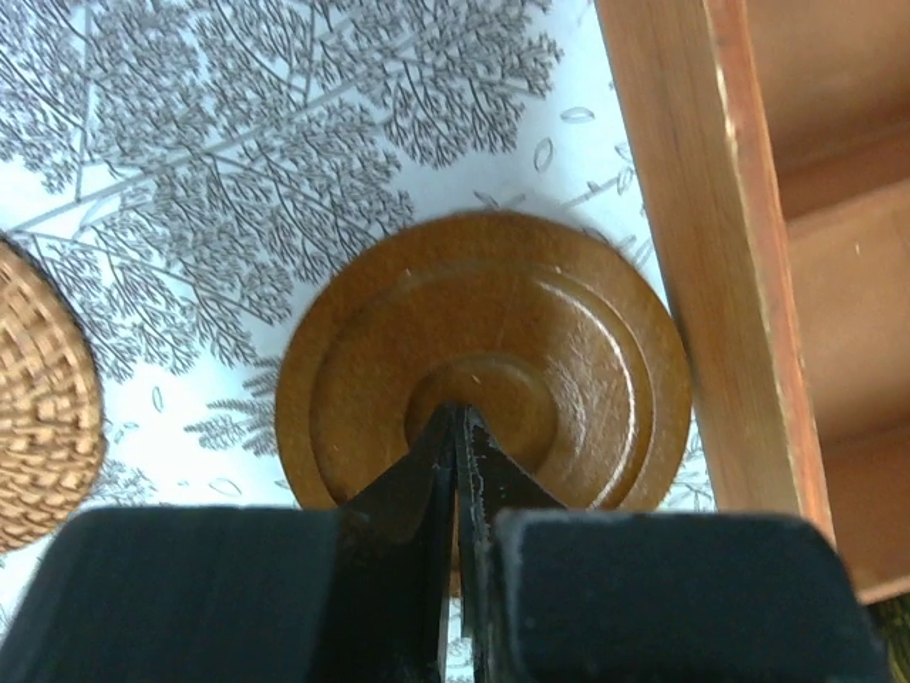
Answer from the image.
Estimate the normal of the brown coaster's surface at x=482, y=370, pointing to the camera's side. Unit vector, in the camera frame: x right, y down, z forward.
[-0.02, 0.26, -0.96]
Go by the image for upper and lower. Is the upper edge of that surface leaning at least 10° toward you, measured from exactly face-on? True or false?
True.
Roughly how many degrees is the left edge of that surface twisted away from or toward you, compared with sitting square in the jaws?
0°.
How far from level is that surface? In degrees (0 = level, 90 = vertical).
1°.
